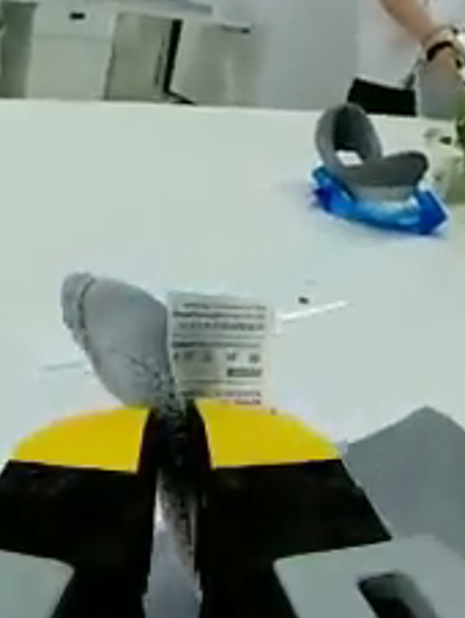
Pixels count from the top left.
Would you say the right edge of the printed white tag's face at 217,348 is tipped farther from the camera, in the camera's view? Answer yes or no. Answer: Yes.
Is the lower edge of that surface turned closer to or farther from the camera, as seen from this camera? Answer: Closer to the camera.
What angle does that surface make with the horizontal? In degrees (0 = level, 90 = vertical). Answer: 38°.
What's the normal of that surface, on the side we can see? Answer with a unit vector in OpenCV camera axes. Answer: (0.20, -0.30, -0.93)
